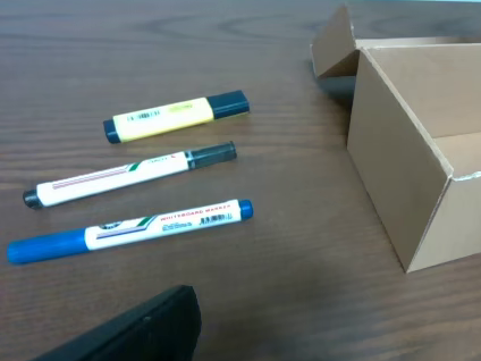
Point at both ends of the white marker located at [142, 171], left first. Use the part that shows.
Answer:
[24, 200] and [234, 149]
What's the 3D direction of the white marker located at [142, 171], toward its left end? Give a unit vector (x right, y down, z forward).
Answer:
x=-0.95, y=0.28, z=-0.13
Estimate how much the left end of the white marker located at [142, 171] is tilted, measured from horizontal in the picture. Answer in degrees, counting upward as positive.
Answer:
-14
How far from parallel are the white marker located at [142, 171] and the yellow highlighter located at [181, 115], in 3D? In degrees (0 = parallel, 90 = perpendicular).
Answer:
2 deg.
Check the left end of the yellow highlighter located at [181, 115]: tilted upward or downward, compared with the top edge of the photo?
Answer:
Down.
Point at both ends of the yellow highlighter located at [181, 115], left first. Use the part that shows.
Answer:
[105, 133] and [247, 99]
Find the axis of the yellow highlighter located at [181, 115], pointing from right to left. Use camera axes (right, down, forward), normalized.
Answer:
x=-0.94, y=0.32, z=-0.14
